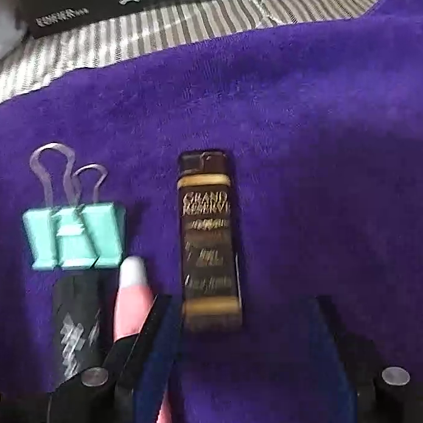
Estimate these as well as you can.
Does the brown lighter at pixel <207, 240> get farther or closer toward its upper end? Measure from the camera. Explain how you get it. Ends: upper <203, 150>; lower <212, 330>
Axis, lower to upper (right, down, forward): [-0.05, -0.89, 0.46]
Result: Farther.
